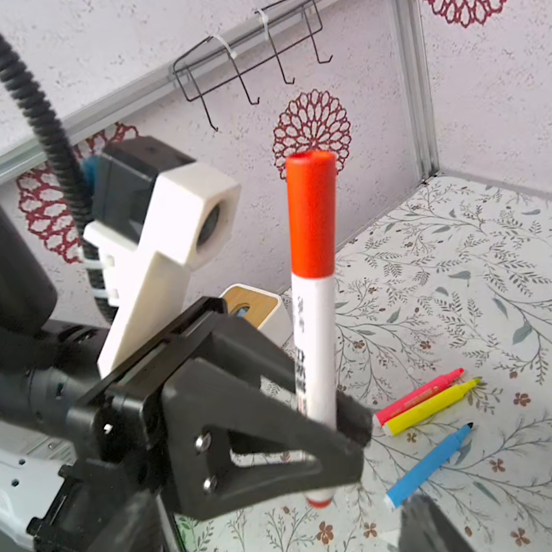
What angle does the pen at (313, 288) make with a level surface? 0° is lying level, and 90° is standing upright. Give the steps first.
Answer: Ends: upper (312, 150); lower (314, 428)
Axis, lower to upper (right, down, forward): x=-0.04, y=-0.92, z=-0.39
Up: x=-0.35, y=-0.75, z=-0.56
Result: 68 deg
